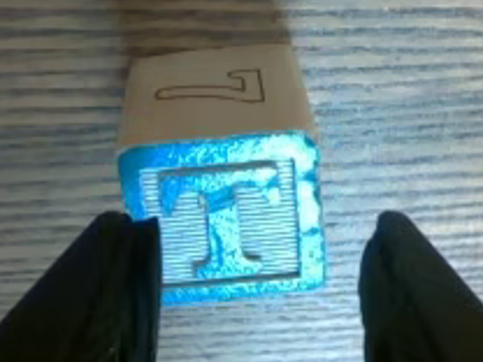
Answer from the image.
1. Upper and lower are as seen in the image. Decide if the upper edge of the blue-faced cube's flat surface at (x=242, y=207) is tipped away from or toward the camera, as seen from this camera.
toward
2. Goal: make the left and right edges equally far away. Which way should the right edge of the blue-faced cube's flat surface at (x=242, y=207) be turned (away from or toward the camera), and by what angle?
turn it toward the camera by 8 degrees
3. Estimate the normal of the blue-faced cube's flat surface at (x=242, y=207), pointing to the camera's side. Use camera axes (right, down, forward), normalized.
[0.12, 0.32, -0.94]
